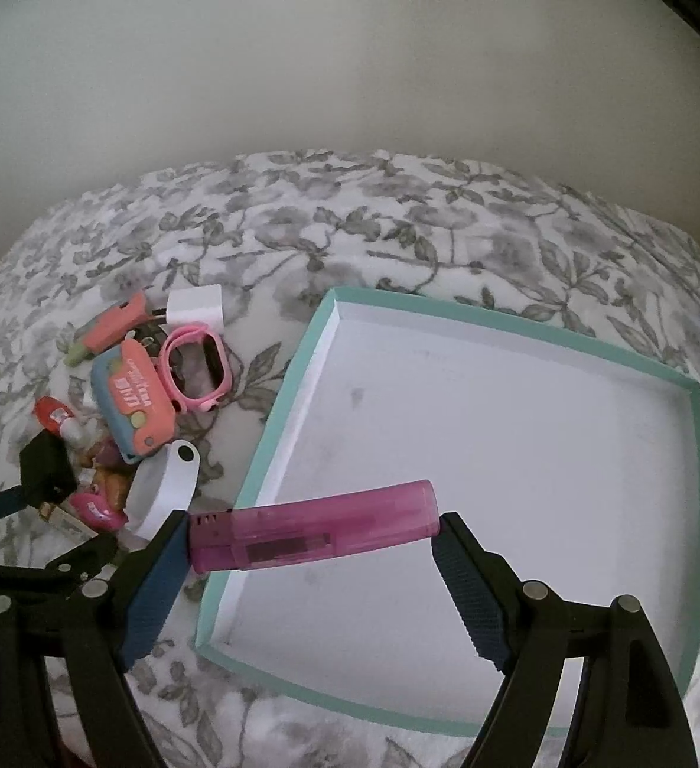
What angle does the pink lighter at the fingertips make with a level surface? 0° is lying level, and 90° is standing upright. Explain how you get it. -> Ends: left <189, 547>; right <437, 504>
Axis, right to left (right, down, forward): (-0.97, 0.14, -0.21)
Up: (-0.08, -0.51, -0.85)
Result: 11°
